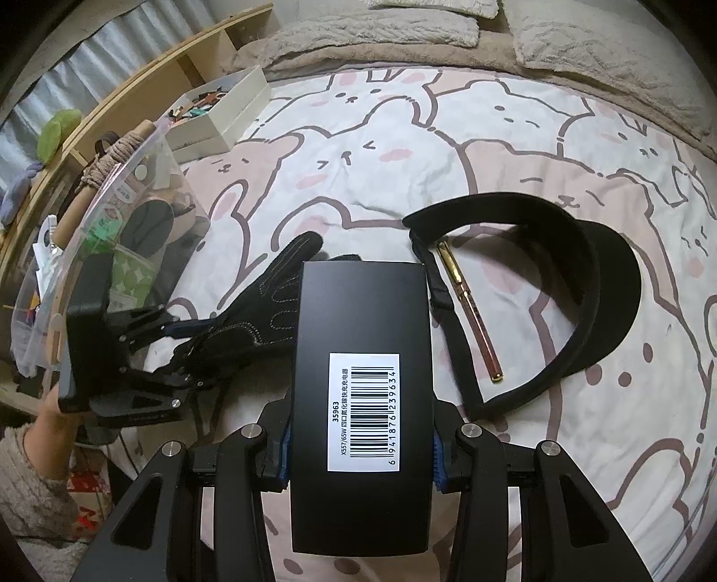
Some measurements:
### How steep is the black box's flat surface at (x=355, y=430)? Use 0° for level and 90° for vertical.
18°.

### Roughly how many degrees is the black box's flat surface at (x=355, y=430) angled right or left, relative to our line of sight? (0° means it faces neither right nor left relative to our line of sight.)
2° right.

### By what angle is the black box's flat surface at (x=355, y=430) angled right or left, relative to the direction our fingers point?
3° right.

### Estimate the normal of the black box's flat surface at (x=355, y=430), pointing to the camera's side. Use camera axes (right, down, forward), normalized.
x=0.04, y=-0.38, z=-0.92

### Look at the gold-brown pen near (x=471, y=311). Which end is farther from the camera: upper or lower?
The upper end.

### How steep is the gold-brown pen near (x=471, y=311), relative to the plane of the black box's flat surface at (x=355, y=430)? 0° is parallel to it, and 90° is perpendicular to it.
7°.

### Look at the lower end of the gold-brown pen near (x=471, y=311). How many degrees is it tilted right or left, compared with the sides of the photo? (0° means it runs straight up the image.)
23° right.

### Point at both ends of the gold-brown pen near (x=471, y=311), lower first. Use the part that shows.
(x=498, y=382) and (x=439, y=242)

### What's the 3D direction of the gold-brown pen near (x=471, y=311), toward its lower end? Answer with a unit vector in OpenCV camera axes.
x=0.24, y=0.85, z=-0.47

